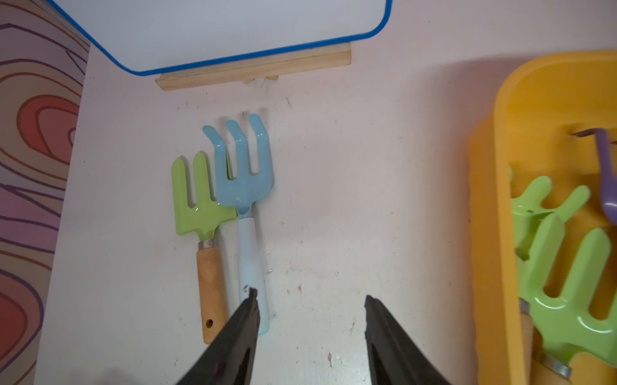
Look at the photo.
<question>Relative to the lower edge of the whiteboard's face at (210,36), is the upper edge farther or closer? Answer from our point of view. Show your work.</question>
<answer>Normal (right, down, forward): [0.00, 0.94, -0.35]
Result: closer</answer>
